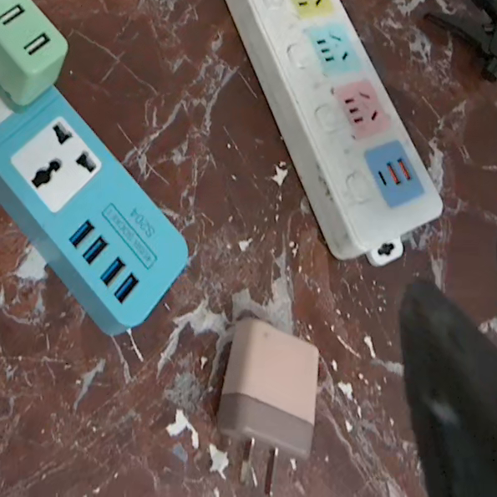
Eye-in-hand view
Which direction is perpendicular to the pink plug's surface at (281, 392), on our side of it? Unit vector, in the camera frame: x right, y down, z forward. x=0.45, y=-0.23, z=-0.86
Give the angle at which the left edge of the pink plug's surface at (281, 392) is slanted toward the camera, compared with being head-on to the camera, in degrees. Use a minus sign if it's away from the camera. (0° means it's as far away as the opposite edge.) 29
